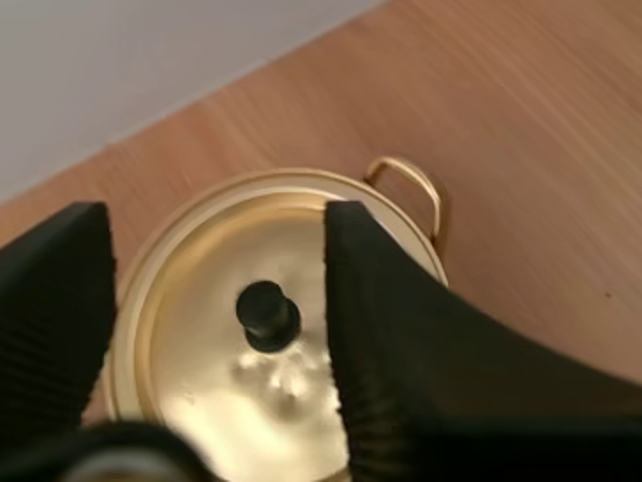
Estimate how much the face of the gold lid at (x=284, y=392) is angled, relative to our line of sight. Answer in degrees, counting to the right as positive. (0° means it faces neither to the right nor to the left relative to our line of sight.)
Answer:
-15
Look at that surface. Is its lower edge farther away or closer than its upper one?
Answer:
Closer
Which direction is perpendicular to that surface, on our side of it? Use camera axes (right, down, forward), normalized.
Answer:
(-0.21, -0.41, -0.89)
